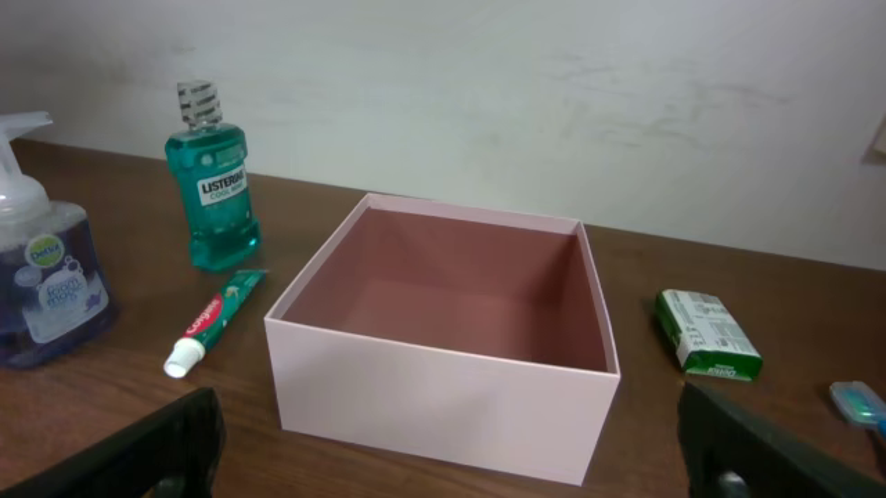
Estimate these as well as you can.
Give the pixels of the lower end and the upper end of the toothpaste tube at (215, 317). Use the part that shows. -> (169, 375) and (257, 265)
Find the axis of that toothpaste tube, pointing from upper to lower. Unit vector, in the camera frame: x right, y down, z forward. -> [-0.02, 0.45, -0.89]
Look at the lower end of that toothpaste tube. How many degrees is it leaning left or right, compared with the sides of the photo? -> Left by 39°.
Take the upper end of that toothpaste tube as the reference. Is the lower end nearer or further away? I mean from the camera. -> Nearer.
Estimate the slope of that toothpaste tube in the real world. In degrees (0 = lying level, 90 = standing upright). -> 2°.
